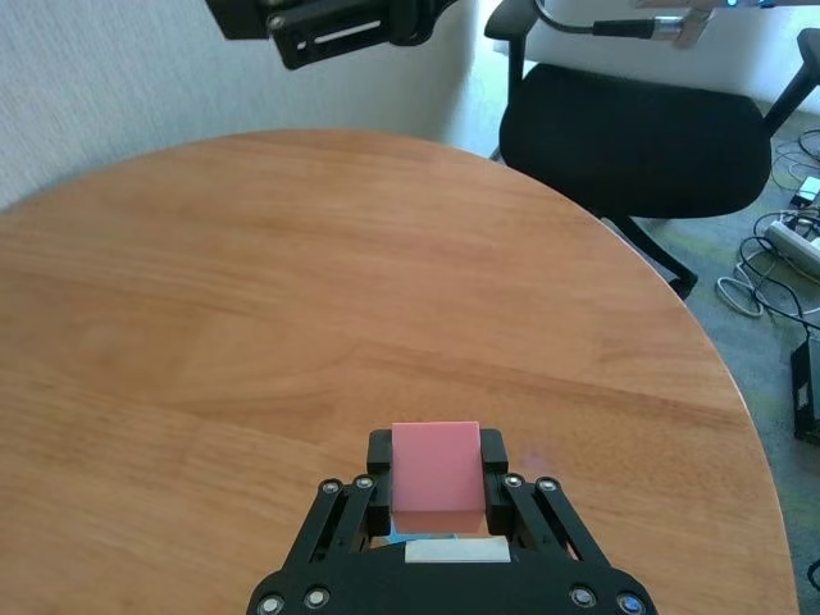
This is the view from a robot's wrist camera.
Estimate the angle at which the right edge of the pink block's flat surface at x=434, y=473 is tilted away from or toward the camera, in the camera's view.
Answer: 1° toward the camera
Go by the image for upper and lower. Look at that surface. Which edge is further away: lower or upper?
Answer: the upper edge
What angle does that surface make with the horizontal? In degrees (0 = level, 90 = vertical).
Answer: 3°
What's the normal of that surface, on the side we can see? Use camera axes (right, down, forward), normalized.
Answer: x=-0.06, y=-0.64, z=-0.76
